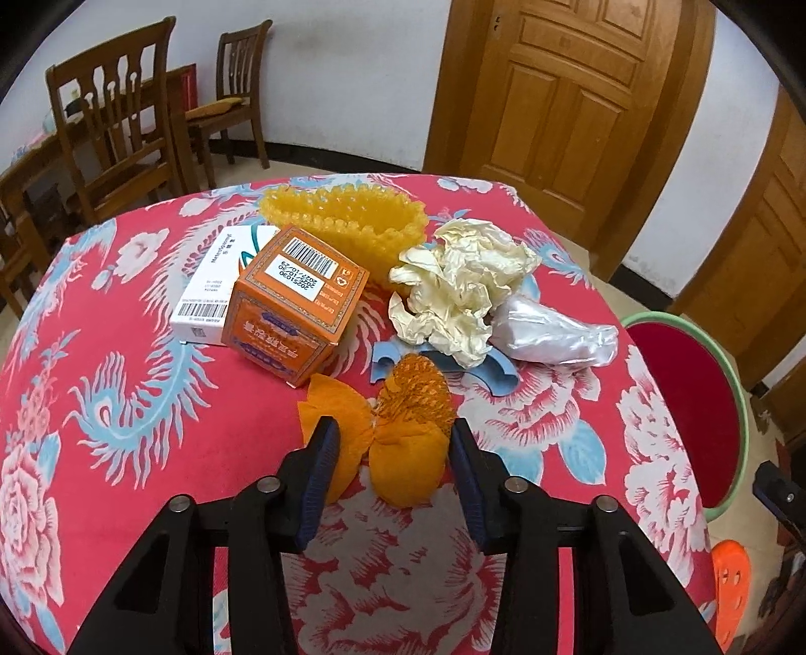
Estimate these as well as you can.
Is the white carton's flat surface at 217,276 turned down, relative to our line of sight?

No

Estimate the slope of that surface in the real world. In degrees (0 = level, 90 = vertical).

1 degree

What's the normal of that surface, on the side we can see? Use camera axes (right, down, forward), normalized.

[0.14, -0.61, -0.78]

